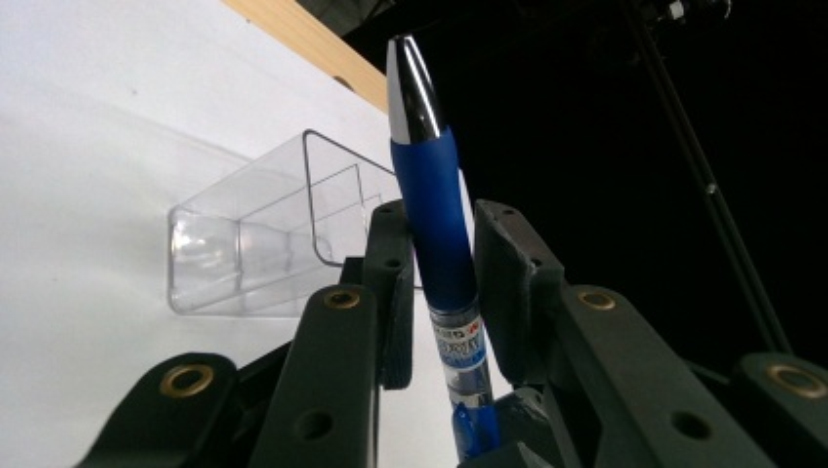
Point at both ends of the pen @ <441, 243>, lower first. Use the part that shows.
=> <485, 457> and <399, 36>
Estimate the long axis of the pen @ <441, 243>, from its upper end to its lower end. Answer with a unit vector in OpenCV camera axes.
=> [0.20, 0.83, 0.52]
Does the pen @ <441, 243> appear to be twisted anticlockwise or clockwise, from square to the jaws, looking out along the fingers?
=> anticlockwise
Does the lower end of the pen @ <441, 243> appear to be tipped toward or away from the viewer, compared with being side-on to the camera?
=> away
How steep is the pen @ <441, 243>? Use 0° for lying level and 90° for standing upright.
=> 19 degrees
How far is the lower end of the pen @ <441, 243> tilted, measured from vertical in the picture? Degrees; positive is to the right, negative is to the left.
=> 11
